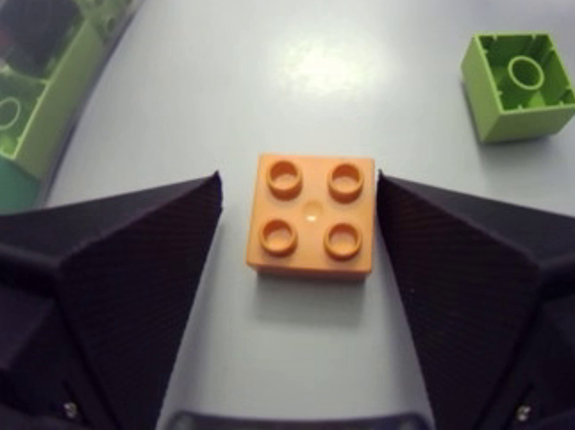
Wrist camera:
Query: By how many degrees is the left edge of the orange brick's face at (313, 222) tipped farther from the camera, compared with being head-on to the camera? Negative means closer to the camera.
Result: 2
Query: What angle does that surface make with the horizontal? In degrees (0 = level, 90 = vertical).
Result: 2 deg.
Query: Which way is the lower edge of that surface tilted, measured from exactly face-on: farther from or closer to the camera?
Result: Closer.
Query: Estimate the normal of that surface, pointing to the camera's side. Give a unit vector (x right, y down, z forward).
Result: x=-0.09, y=-0.24, z=-0.97
